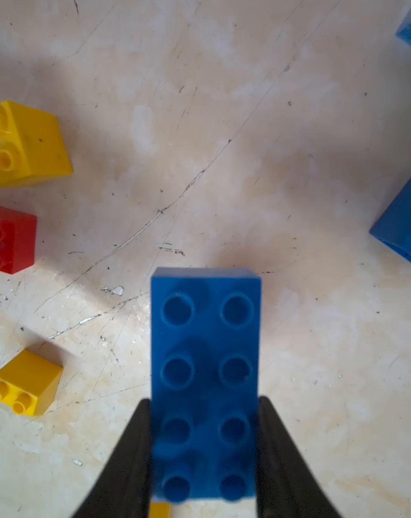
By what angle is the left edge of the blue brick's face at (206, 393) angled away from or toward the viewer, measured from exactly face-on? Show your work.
Normal (right, down, forward): [0.07, 0.06, -1.00]
Result: 4 degrees toward
